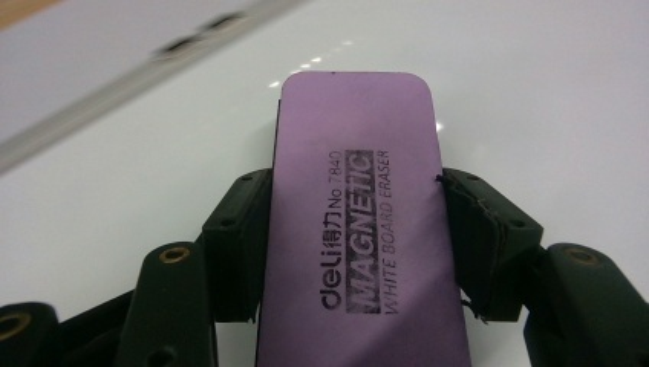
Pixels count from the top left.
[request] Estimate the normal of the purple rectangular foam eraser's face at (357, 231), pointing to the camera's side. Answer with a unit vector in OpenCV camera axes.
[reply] (0.02, -0.41, -0.91)
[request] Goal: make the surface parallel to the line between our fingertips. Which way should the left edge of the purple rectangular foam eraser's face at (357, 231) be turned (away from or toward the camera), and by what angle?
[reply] turn it away from the camera by 1°
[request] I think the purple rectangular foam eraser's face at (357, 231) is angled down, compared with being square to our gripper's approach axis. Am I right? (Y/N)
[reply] N
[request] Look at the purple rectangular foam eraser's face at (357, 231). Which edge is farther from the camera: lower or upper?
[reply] upper
